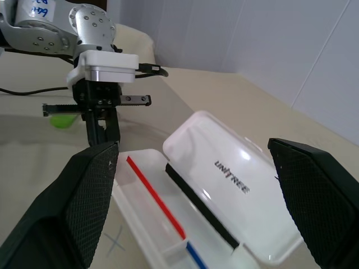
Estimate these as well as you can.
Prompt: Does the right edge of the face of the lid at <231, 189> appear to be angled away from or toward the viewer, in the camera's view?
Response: toward

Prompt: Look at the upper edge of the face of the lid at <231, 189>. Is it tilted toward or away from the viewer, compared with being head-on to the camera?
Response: away

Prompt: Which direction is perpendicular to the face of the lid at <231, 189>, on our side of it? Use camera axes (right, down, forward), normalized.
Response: x=-0.48, y=-0.42, z=-0.77

